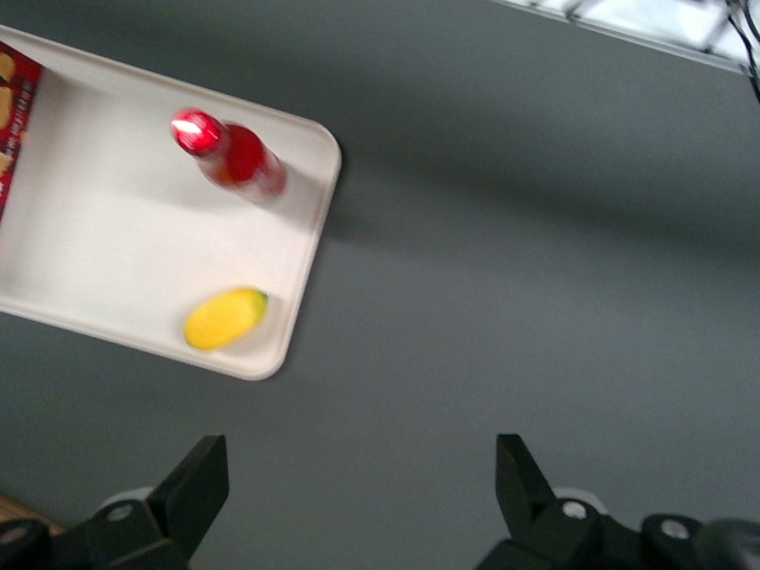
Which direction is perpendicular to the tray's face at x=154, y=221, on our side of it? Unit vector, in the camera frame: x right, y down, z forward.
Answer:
[0.03, 0.04, -1.00]
